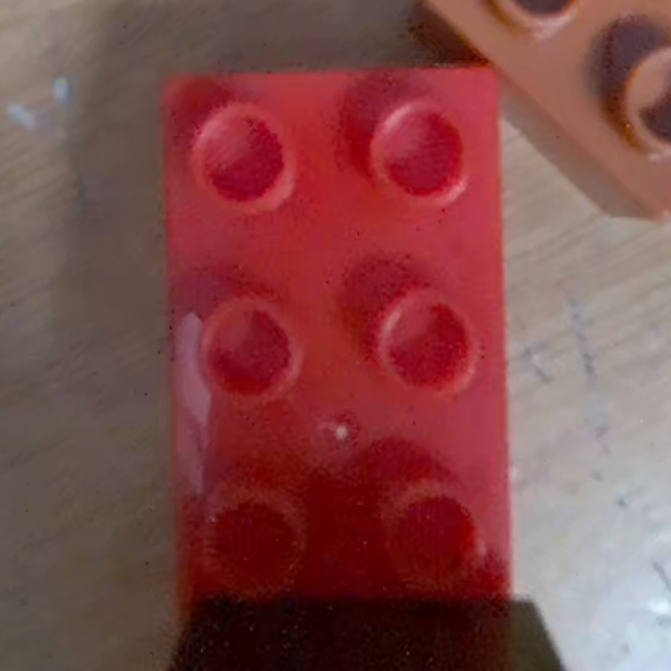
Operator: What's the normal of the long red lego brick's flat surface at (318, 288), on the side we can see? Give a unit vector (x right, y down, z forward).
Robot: [-0.01, 0.14, -0.99]
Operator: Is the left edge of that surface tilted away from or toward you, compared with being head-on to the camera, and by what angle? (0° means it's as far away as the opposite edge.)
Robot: 2° away from me
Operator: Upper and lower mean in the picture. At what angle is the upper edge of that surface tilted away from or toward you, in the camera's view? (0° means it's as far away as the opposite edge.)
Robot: 6° toward me
